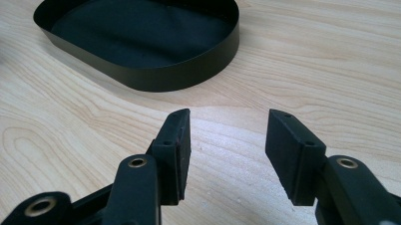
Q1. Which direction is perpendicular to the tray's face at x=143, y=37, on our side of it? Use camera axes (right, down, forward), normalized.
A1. x=-0.16, y=-0.62, z=-0.77

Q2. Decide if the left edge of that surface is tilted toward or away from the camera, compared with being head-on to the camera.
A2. Away from the camera.

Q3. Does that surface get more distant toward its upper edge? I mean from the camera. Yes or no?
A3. Yes.

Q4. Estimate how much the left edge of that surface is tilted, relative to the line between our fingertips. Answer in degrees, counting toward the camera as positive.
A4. -7

